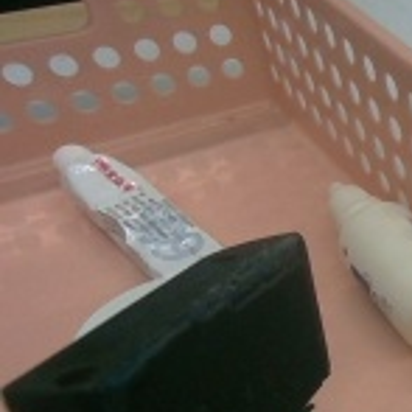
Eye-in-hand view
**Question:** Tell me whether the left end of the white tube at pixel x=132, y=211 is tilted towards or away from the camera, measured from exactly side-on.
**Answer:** Away.

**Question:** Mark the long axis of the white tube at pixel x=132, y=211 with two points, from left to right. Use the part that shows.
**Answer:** x=63, y=146 and x=192, y=269

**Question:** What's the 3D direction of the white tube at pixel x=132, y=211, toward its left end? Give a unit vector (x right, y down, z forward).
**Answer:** [-0.47, -0.49, 0.74]

